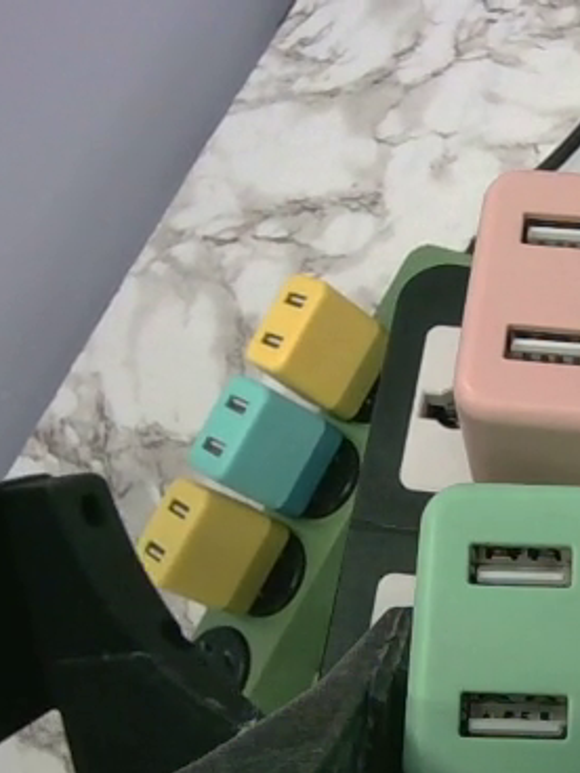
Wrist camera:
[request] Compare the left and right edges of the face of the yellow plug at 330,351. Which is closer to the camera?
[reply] left
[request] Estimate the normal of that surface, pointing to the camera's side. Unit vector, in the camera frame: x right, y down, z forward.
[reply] (0.54, 0.21, -0.81)
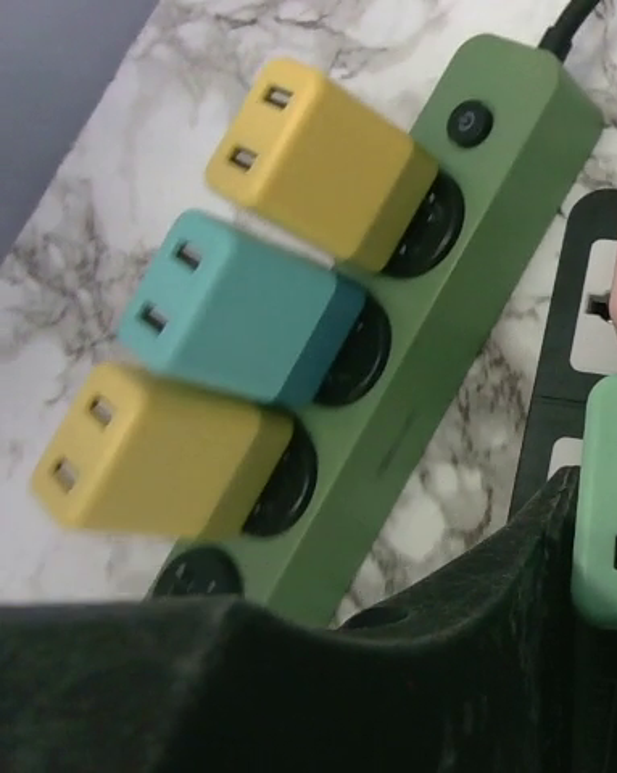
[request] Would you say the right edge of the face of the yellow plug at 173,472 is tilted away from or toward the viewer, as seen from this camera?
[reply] away
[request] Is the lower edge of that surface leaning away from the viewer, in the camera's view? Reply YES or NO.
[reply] YES
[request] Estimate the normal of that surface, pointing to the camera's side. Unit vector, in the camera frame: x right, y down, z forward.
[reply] (0.48, 0.41, -0.77)
